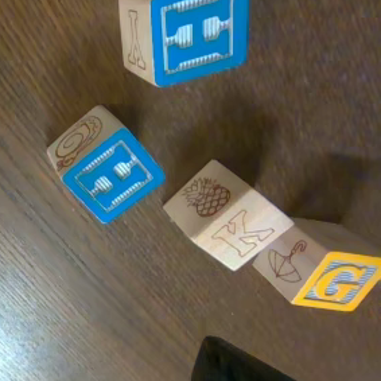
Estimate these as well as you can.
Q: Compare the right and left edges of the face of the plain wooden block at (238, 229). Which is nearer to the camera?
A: Left
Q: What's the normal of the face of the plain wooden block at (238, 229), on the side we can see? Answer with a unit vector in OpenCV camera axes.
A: x=0.43, y=0.46, z=-0.78
